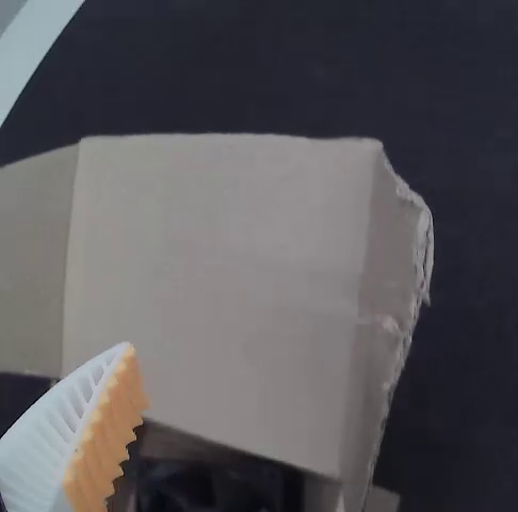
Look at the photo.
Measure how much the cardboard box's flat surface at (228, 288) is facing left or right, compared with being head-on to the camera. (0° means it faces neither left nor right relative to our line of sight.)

Left by 31 degrees.

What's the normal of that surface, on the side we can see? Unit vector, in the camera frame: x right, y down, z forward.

(-0.47, -0.04, -0.88)

